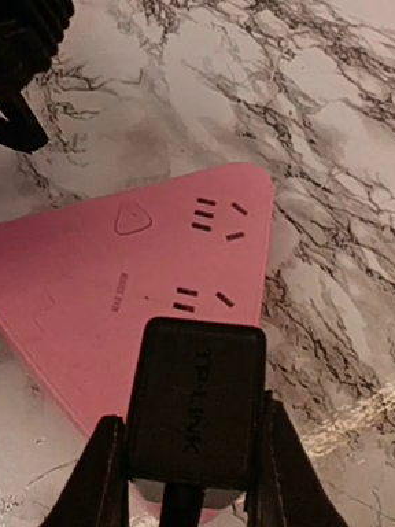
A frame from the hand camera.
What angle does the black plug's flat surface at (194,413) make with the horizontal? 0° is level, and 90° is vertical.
4°.
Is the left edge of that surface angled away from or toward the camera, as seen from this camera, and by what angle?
1° away.
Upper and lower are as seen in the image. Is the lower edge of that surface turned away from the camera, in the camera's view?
Nope.
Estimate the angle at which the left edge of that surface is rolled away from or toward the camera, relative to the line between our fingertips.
3° away.
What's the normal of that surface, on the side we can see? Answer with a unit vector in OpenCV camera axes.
(-0.01, -0.55, -0.83)
